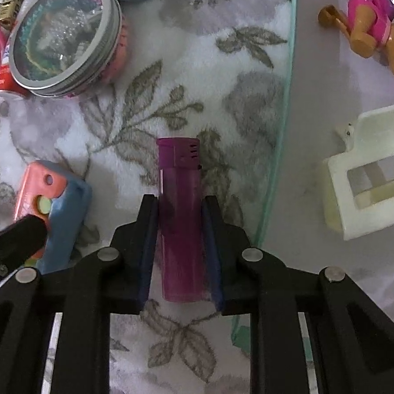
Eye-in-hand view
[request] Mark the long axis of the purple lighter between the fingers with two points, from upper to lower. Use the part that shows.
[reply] (x=177, y=137) and (x=184, y=302)
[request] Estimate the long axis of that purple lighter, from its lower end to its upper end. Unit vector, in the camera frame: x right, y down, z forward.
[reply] x=-0.05, y=-0.99, z=-0.11
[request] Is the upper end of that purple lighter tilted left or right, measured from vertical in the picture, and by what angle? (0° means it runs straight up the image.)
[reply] 3° left.
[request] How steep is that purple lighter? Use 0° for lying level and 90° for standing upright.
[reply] 1°.
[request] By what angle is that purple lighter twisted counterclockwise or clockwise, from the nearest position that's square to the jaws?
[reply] 3° counterclockwise.
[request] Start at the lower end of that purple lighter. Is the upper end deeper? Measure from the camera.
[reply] No.
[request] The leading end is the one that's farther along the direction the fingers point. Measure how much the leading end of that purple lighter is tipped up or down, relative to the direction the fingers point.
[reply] 67° up.
